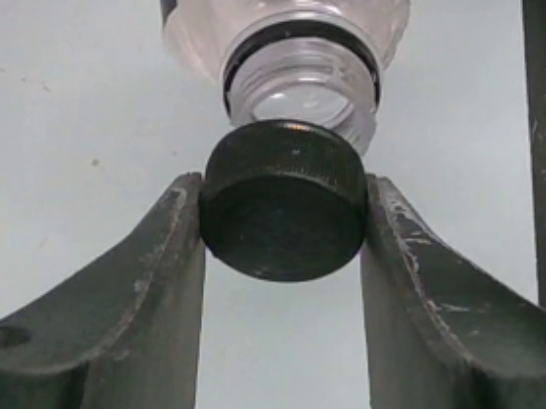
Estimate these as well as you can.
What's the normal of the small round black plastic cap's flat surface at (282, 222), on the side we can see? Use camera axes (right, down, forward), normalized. [-0.09, 0.68, -0.73]
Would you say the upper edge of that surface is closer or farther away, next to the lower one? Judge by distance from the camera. closer
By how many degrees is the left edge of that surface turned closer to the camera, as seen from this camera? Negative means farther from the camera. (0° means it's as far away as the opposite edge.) -6
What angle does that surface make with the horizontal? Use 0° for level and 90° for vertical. 52 degrees
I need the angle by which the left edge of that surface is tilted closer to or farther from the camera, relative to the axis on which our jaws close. 4 degrees farther from the camera
